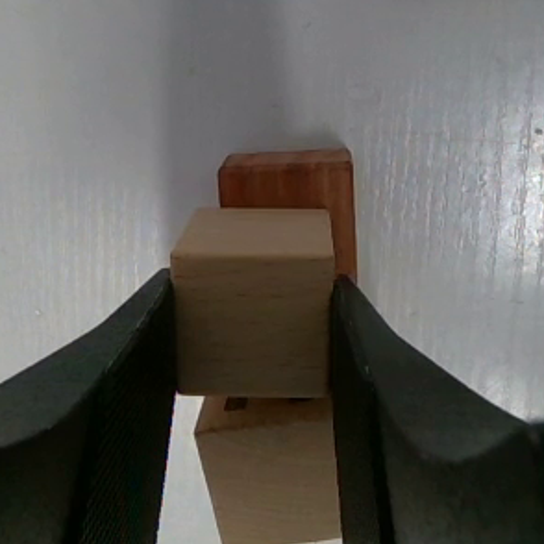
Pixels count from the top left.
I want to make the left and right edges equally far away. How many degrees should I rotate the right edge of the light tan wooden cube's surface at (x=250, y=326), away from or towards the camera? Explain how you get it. Normal (right, down, forward): (-0.04, 0.34, -0.94)
Result: Turn it away from the camera by 4 deg.
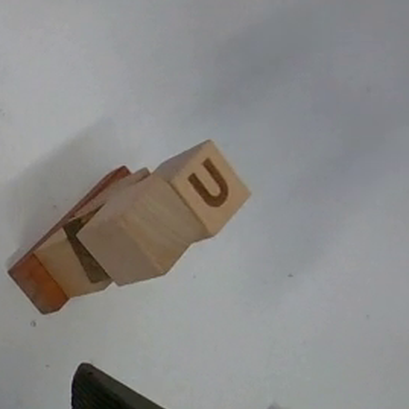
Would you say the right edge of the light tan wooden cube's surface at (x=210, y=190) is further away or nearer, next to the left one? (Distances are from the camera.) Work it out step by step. Normal (right, down, forward): (0.67, -0.27, -0.69)
Result: Further away.
